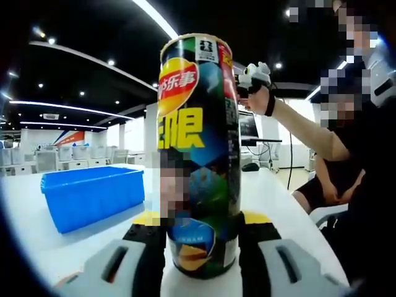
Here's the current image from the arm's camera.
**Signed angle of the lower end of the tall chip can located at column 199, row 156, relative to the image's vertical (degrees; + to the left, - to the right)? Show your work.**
Ends: lower column 204, row 278; upper column 196, row 33
Result: -2

